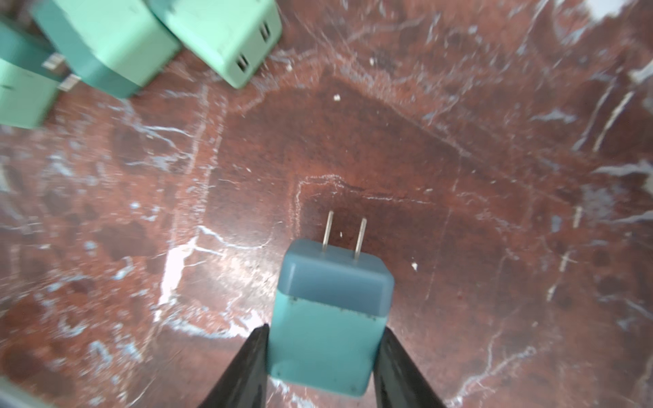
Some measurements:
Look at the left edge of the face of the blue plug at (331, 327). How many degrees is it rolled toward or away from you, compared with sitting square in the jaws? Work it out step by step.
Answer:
Normal (right, down, forward): (0.01, 0.09, -1.00)
Line between the fingertips: (1.00, 0.01, 0.03)
Result: away by 1 deg
